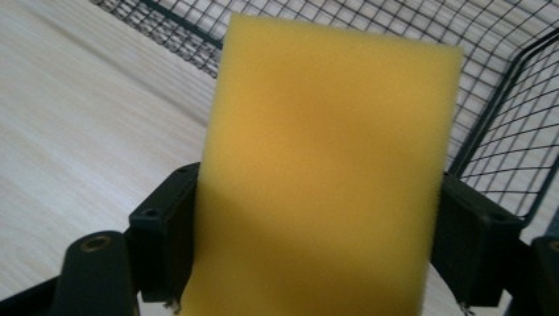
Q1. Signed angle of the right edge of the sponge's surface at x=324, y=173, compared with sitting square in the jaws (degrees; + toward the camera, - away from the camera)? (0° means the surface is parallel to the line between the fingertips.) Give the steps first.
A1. Normal (right, down, forward): x=-0.07, y=0.03, z=-1.00
Line between the fingertips: x=1.00, y=0.01, z=0.01
Result: 5

